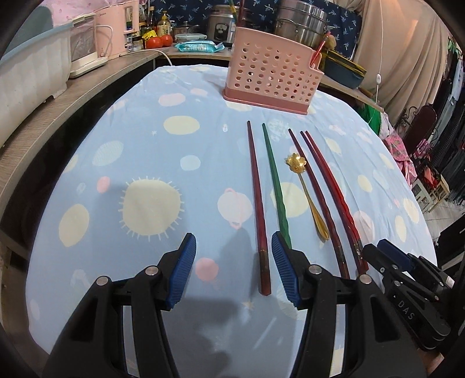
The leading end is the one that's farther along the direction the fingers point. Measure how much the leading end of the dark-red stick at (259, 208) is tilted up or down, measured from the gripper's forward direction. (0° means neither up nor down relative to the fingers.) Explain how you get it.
Ends: upper (248, 120); lower (266, 295)
Axis, lower to upper (right, down, forward): [-0.01, -0.80, 0.60]
Fingers: [-0.01, -0.27, 0.96]
Result: up by 38°
